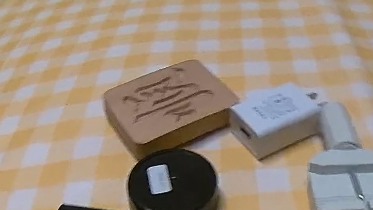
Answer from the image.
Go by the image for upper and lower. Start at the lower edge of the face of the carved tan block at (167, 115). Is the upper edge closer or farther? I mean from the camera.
Farther.

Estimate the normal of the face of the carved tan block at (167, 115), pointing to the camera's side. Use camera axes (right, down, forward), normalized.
[-0.03, -0.77, -0.64]

